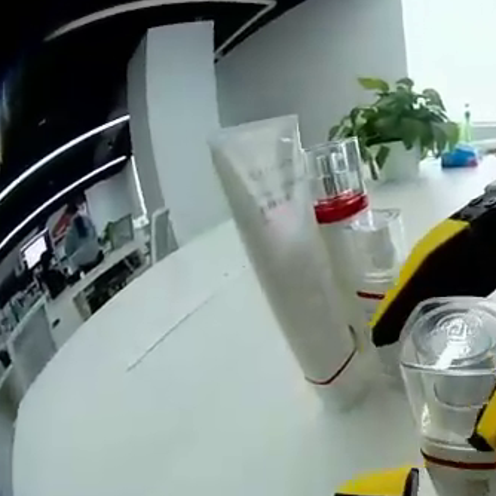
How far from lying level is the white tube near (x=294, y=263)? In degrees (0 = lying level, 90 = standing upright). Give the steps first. Ends: upper (x=258, y=116); lower (x=352, y=404)
Axis, lower to upper (right, down, forward): [-0.36, -0.92, -0.18]
Up: [-0.35, -0.90, -0.24]
Result: 87°.
